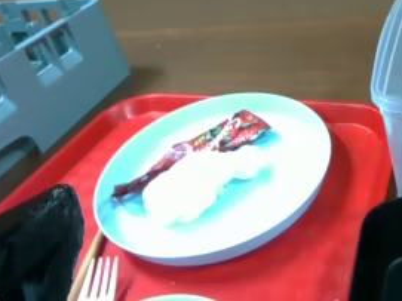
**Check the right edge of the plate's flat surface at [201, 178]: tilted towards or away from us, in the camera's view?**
Towards us

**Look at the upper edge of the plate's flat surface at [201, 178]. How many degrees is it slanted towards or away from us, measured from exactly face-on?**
Away from us by 47 deg

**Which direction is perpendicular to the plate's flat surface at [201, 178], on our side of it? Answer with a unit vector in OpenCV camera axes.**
(-0.25, -0.74, -0.62)

